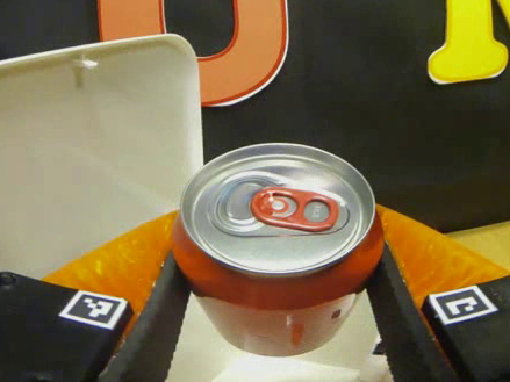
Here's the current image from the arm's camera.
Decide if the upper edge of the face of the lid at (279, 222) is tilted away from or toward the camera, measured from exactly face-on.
away
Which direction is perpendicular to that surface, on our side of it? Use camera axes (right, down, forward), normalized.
(-0.03, -0.45, -0.89)
